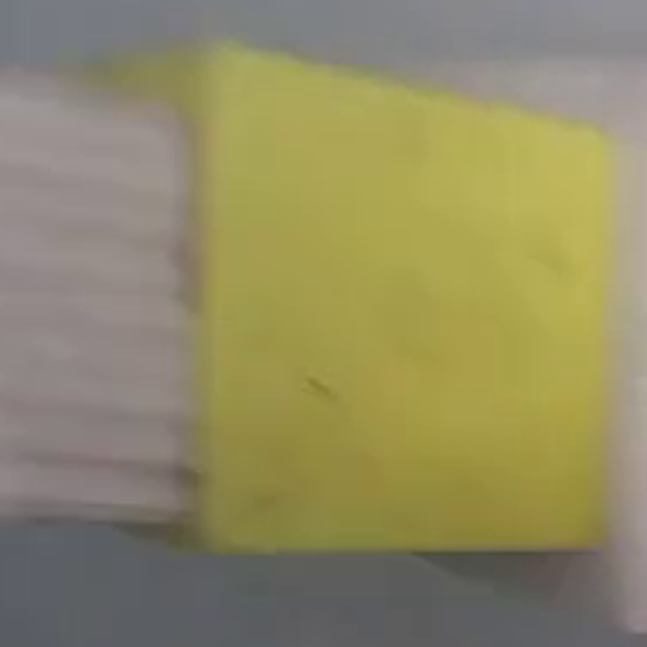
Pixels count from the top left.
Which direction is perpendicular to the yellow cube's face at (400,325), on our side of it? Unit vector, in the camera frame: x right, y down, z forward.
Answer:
(0.44, 0.13, -0.89)
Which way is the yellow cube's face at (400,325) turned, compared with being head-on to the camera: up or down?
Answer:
Down.
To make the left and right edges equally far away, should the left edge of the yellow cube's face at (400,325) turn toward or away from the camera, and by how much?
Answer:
Turn it 29 degrees away from the camera.
